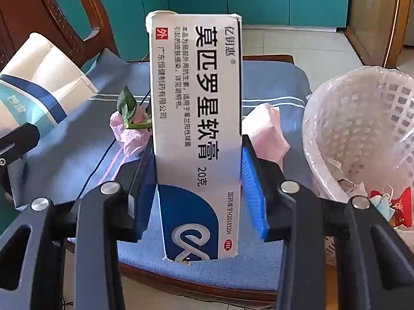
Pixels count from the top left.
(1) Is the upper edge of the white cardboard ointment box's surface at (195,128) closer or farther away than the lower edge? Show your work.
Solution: Normal (right, down, forward): [0.13, 0.36, -0.93]
Result: Closer.
